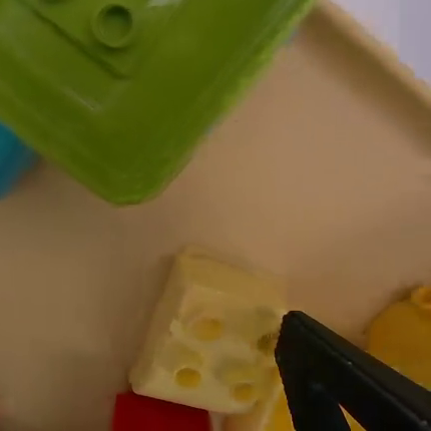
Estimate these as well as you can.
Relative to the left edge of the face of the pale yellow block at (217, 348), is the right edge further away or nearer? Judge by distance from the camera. further away
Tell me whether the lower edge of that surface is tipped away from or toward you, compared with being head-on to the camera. away from me
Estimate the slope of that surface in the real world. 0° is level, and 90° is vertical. 2 degrees
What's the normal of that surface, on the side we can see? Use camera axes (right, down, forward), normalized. (0.17, 0.36, -0.92)
